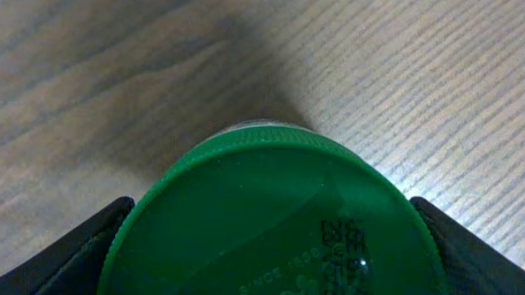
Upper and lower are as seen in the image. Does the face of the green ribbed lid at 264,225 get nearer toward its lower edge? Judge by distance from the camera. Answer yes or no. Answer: no
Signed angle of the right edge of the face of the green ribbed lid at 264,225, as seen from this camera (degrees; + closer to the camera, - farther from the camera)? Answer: -3
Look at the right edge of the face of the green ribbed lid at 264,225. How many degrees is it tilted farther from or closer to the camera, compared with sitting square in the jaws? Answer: farther by 3 degrees
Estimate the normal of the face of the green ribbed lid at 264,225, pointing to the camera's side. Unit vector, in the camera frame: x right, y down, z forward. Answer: x=0.04, y=0.22, z=-0.97
